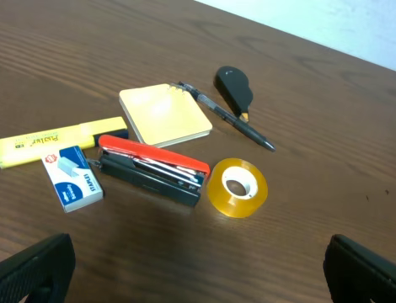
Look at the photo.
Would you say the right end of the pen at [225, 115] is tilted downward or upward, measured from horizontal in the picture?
Downward.

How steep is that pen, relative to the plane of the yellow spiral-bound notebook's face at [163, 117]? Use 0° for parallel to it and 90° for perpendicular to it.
1°.

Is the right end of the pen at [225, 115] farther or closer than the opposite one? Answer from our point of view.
Closer.

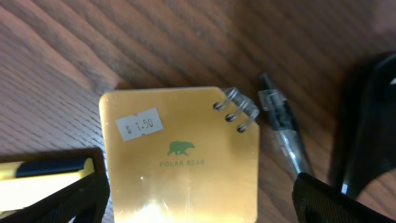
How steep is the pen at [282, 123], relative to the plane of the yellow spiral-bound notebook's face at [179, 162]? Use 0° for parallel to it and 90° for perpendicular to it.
0°.

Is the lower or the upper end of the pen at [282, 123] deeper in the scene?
The lower end.

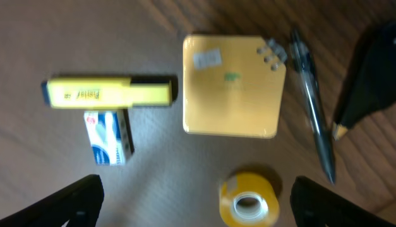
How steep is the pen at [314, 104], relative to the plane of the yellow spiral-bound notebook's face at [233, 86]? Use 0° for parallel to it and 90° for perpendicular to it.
0°.

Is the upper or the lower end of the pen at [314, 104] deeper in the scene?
The lower end.

